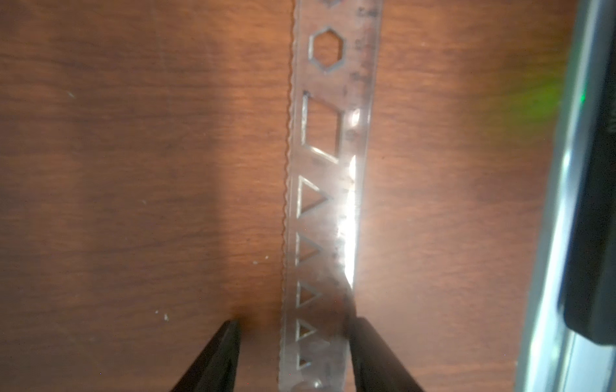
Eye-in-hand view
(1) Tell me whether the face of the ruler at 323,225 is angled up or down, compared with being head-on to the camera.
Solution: down
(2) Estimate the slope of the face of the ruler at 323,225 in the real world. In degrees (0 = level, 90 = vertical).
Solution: 2 degrees
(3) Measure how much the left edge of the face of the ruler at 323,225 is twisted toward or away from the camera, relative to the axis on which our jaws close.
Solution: toward the camera by 1 degree
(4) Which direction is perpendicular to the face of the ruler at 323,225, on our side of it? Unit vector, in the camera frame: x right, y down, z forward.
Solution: x=0.07, y=0.12, z=-0.99
